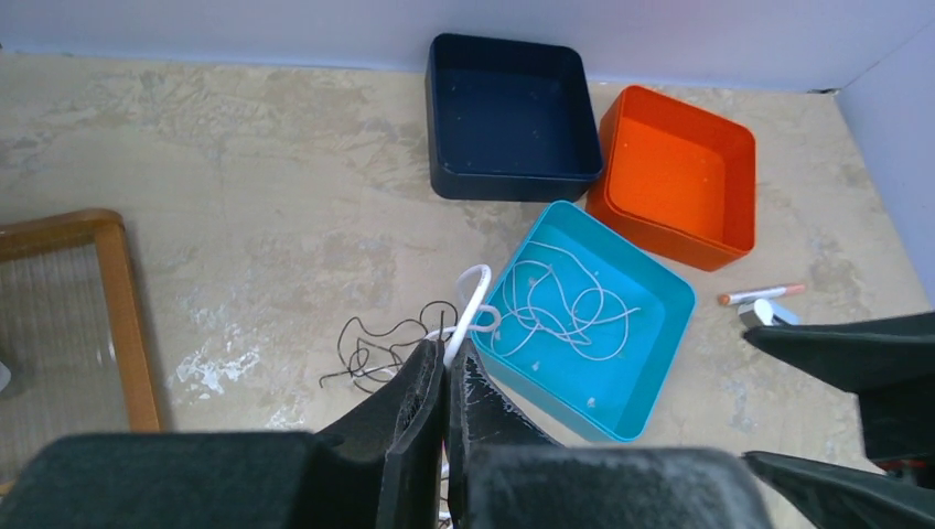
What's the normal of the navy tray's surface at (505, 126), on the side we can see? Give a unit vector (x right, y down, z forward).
x=0.20, y=-0.35, z=-0.92

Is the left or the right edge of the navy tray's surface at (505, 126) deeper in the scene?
right

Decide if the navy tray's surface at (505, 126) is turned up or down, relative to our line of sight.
up

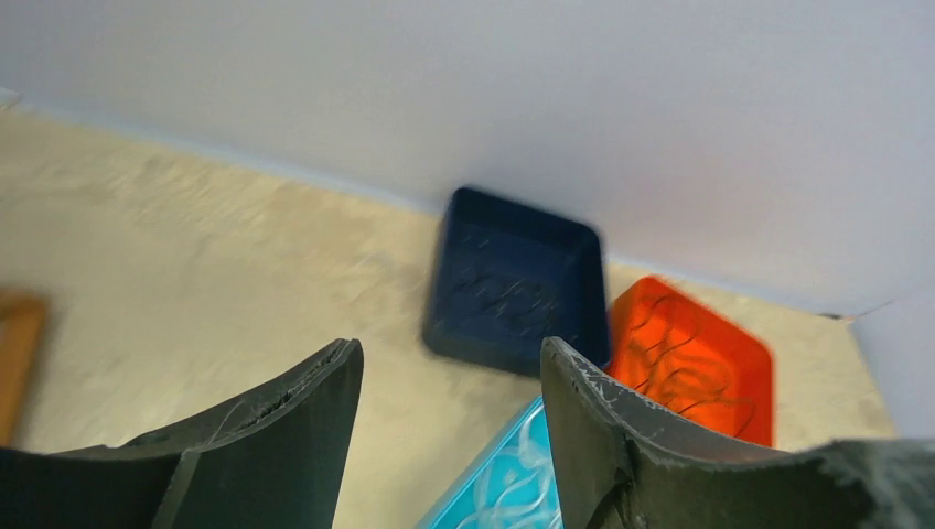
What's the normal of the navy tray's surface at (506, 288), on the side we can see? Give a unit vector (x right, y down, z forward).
x=0.32, y=-0.53, z=-0.79

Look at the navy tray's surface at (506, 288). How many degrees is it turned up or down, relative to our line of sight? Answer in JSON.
{"direction": "up", "degrees": 32}

